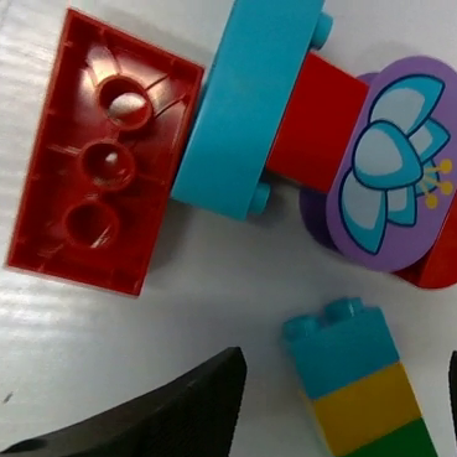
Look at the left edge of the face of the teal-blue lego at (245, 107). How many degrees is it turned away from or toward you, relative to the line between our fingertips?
toward me by 21°

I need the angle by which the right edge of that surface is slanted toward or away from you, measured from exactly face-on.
away from me by 7°

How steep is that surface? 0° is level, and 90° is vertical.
1°

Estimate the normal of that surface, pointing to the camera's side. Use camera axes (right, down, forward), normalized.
x=0.09, y=0.13, z=-0.99

